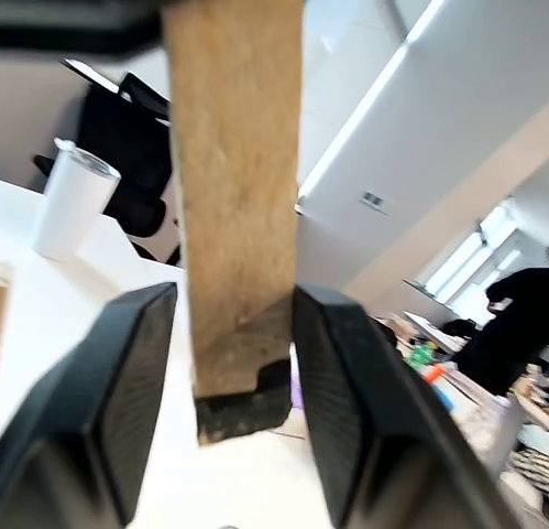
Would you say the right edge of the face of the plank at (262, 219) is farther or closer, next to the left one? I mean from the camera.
farther
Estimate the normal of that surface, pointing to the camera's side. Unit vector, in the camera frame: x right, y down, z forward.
x=0.28, y=0.19, z=-0.94
